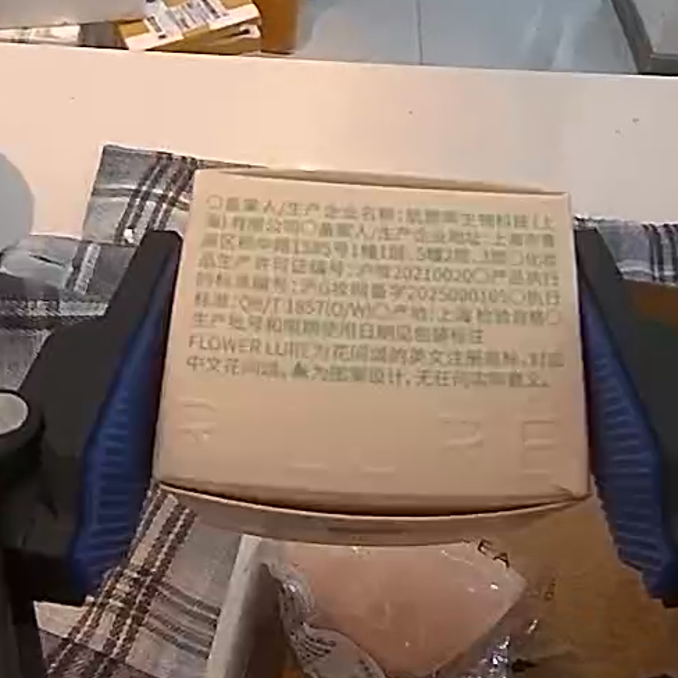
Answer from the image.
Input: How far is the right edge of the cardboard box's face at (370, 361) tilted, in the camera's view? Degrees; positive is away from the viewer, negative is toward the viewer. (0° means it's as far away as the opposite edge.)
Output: 5
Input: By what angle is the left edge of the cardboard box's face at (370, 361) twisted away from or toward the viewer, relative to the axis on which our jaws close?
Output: 4° toward
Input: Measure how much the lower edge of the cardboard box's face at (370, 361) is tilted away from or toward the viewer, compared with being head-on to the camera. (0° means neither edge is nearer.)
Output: 13° toward
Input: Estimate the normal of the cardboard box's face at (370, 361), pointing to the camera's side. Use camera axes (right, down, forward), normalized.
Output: (0.05, -0.26, -0.97)
